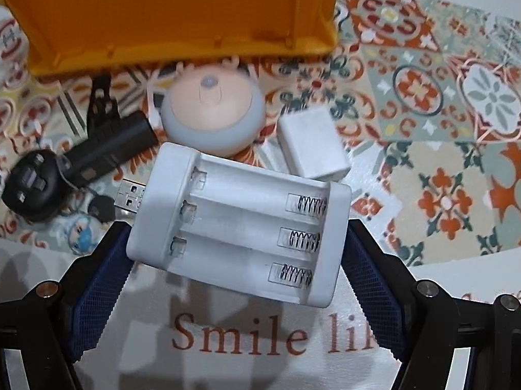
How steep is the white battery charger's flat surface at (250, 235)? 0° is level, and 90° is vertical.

7 degrees.

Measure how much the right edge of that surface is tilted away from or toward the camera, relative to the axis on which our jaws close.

1 degree toward.

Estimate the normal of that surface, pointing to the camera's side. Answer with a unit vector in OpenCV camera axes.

(0.06, -0.22, -0.97)

